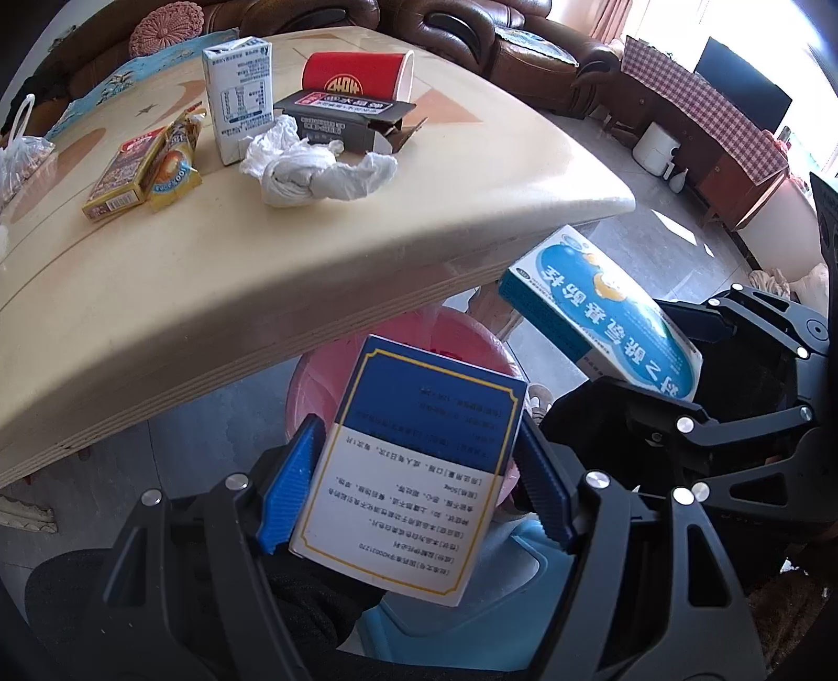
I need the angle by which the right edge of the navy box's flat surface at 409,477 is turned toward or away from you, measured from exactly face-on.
toward by 3°
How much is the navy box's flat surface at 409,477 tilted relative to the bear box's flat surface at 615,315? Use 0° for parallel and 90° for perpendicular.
9°
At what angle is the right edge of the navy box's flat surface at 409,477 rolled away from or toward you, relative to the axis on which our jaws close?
toward by 2°
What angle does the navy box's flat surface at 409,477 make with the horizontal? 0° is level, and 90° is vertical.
12°
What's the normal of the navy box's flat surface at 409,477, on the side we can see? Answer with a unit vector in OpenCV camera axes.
[-0.03, -0.37, -0.93]
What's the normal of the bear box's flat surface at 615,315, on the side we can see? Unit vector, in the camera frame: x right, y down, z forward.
[0.06, -0.48, -0.87]
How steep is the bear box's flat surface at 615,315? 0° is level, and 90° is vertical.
6°
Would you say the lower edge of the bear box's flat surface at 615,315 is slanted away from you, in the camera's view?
nope
